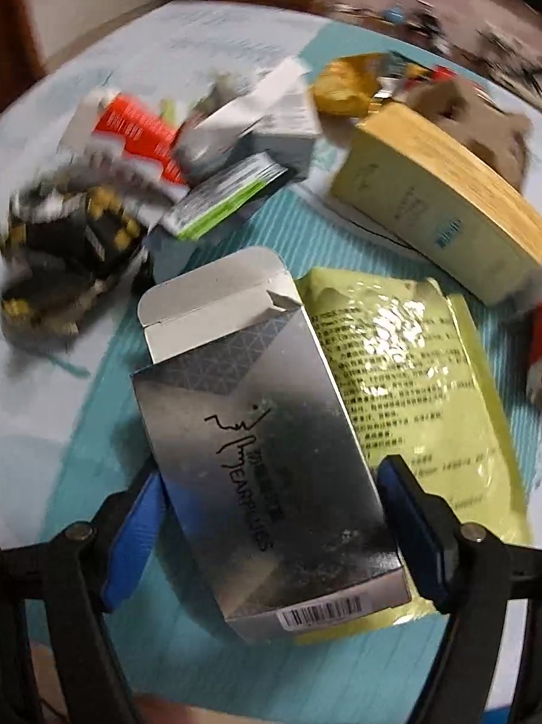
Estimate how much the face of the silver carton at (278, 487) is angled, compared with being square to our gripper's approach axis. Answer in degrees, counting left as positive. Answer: 6
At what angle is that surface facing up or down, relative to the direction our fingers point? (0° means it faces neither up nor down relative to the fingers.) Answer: 23° up
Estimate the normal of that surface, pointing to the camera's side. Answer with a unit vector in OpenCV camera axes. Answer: (-0.11, -0.14, -0.98)
